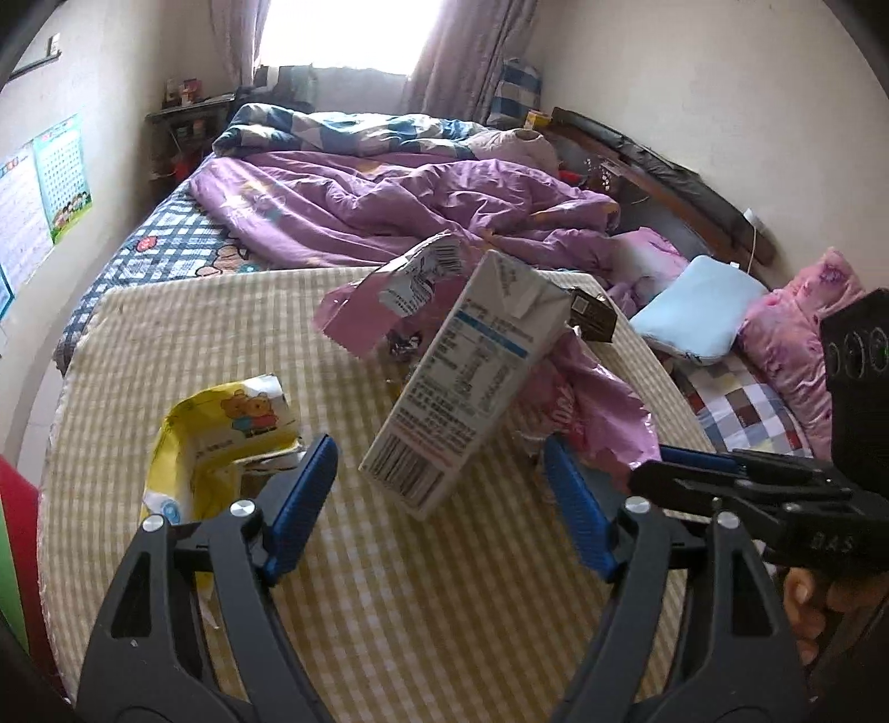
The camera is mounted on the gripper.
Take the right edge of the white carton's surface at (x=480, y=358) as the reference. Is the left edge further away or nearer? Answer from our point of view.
Further away

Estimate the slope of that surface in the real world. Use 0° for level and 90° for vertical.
55°

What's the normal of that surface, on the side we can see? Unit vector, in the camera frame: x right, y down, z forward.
(-0.26, 0.10, -0.96)

